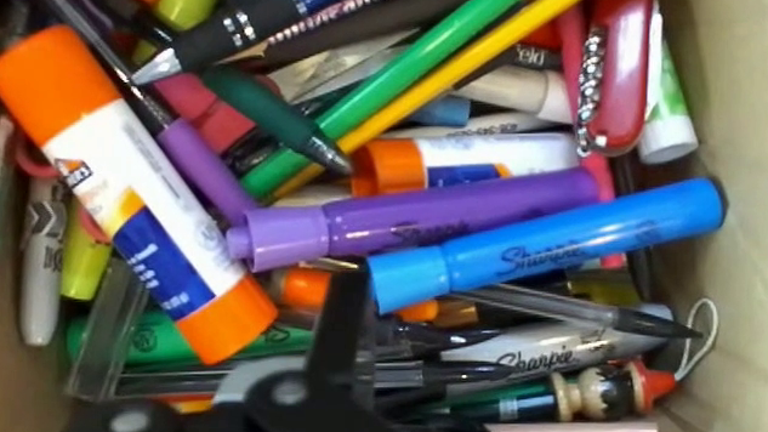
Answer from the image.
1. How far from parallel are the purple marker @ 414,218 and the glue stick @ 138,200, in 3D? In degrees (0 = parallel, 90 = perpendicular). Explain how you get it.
Ends: right 597,186; left 228,250
Axis, left to right (right, down, forward): (0.94, -0.16, 0.31)
Other ends: upper 22,41; lower 244,346
Other axis, lower to upper: (-0.54, -0.82, -0.16)
Result: 65 degrees.
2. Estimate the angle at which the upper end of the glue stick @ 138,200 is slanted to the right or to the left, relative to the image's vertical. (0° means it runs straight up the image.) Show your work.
Ends: upper 22,41; lower 244,346
Result: 36 degrees to the left.
